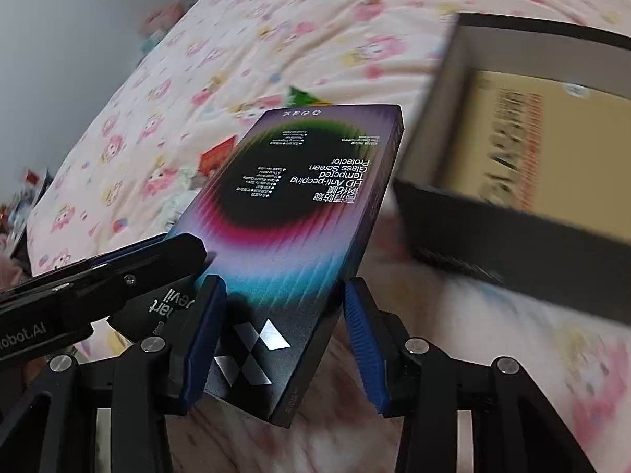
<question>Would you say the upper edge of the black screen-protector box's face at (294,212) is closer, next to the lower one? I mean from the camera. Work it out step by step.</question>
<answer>Normal (right, down, forward): (-0.25, -0.56, -0.79)
Result: no</answer>
